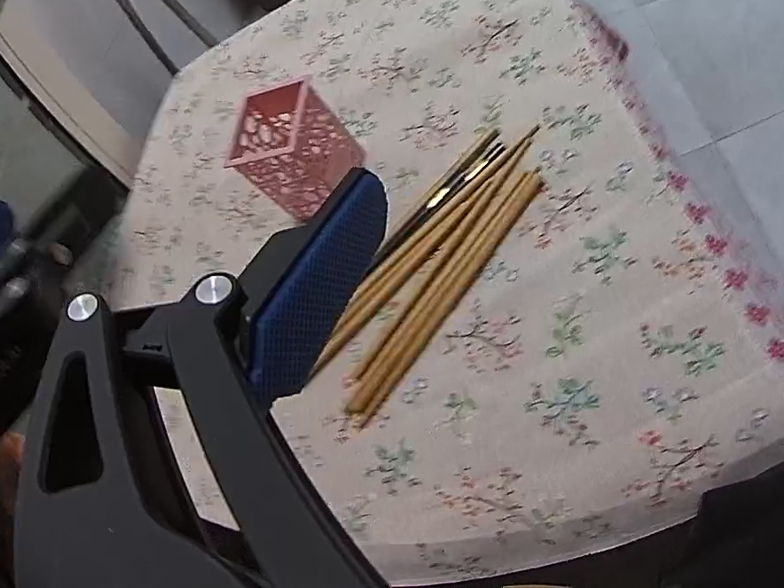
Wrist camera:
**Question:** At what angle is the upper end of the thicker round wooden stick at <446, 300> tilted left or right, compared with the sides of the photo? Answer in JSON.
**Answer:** {"direction": "right", "degrees": 35}

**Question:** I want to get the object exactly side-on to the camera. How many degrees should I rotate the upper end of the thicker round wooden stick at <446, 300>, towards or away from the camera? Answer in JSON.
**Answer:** {"turn": "away", "degrees": 1}

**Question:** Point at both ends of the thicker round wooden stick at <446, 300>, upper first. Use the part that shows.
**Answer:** <536, 173> and <357, 423>

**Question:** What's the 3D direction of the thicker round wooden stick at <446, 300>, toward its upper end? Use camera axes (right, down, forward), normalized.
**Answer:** (0.59, -0.80, -0.07)

